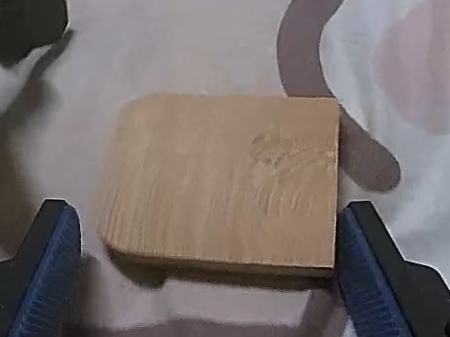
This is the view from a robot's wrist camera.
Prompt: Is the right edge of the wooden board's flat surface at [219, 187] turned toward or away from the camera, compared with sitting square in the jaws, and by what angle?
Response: toward the camera by 6 degrees

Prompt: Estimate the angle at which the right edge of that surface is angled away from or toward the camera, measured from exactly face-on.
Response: toward the camera by 6 degrees

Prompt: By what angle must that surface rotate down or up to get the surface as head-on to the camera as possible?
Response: turn it down by 31 degrees

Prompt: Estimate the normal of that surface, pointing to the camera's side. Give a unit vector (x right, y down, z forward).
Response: (-0.08, -0.54, -0.84)

